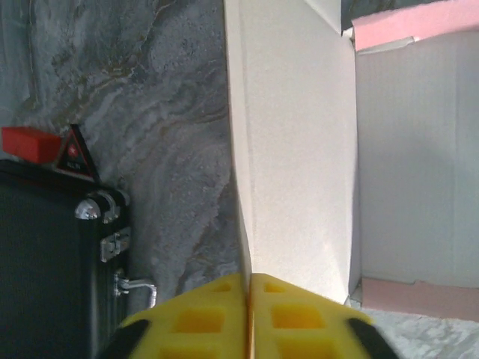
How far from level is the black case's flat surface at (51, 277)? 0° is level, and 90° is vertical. 2°
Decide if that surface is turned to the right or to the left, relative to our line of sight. left
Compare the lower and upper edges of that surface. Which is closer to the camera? the upper edge
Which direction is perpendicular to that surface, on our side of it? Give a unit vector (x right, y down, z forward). [-0.33, 0.22, -0.92]
